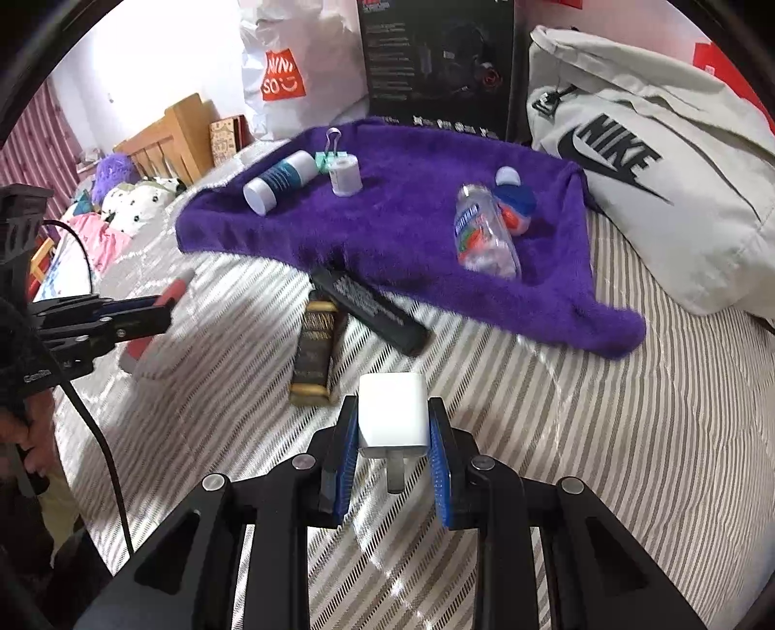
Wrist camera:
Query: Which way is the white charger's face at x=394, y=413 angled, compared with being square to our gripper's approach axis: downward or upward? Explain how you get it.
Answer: Normal (right, down, forward): (-0.04, -0.55, -0.83)
Fingers: (0.02, -0.21, 0.98)
Result: up
